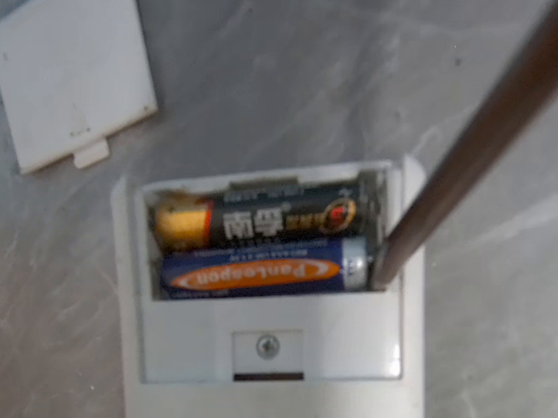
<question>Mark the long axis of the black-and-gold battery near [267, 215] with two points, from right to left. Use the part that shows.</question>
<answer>[382, 205] and [152, 224]</answer>
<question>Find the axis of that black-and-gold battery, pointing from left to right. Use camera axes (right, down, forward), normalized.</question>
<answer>[0.99, -0.08, -0.14]</answer>
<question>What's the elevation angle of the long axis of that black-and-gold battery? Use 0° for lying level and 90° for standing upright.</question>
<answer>14 degrees</answer>
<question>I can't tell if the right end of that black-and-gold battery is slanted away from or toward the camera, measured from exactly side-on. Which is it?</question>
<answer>Toward</answer>
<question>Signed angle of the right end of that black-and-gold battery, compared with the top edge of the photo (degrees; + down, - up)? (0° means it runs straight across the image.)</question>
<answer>-5</answer>
